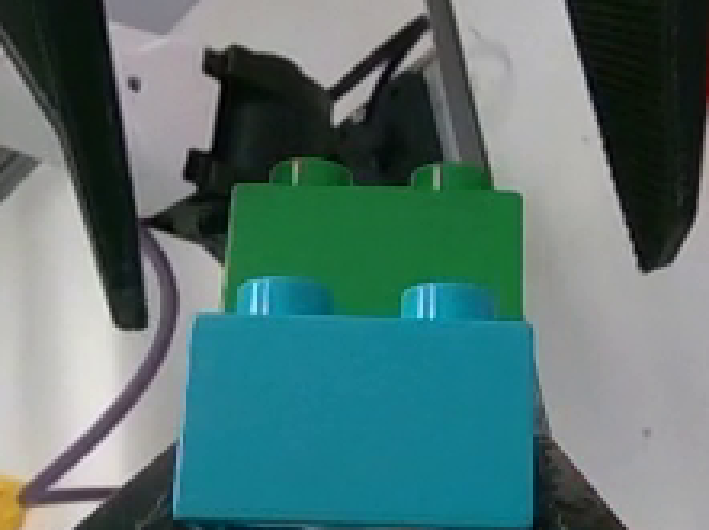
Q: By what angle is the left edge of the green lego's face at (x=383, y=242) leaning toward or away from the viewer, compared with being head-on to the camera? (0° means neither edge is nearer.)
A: 3° toward.
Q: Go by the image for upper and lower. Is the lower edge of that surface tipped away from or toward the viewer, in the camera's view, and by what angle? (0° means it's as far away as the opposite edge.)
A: 20° toward.
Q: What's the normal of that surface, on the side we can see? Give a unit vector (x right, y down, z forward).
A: x=0.02, y=-0.33, z=-0.94
